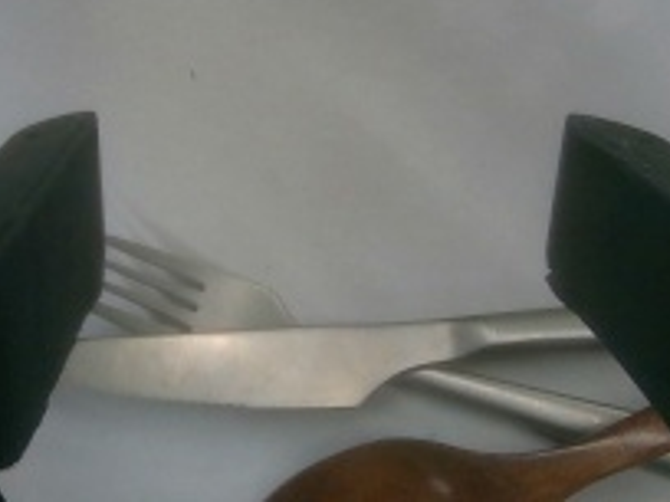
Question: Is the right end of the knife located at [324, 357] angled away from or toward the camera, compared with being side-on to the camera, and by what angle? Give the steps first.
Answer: Ends: right [593, 326]; left [64, 386]
Axis, left to right (right, down, forward): [0.99, -0.12, 0.07]
Result: Away by 2°.

